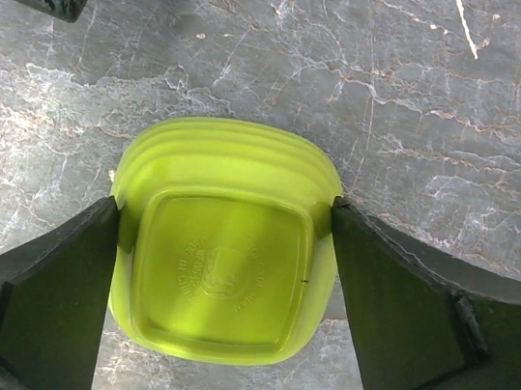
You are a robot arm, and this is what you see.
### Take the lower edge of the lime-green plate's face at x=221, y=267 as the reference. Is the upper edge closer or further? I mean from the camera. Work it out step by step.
Normal (right, down, forward): (0.10, 0.20, -0.97)
Result: closer

